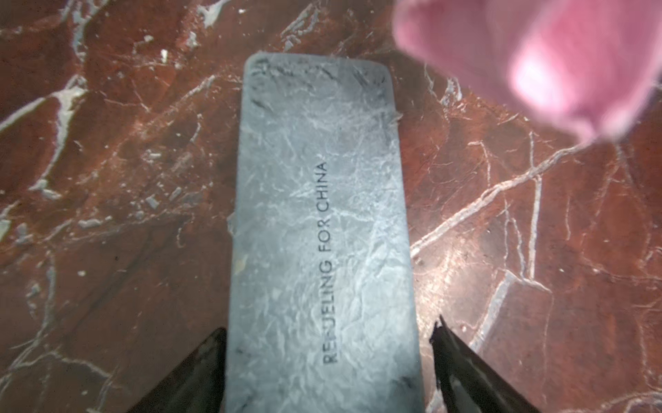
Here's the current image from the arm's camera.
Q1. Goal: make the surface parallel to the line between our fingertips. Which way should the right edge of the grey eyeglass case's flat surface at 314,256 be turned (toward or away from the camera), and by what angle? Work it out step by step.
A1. Normal (right, down, forward): [0.11, -0.23, -0.97]
Line between the fingertips: [1.00, 0.00, 0.00]
Result: Turn it 7 degrees toward the camera

